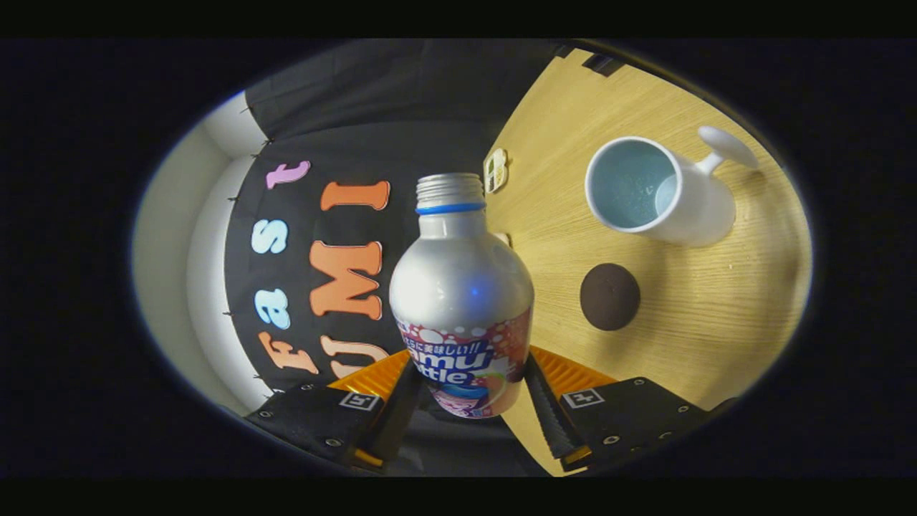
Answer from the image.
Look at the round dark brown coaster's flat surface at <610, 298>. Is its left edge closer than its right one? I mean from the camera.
no
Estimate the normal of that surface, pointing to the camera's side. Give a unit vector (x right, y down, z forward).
(-0.98, -0.01, -0.18)
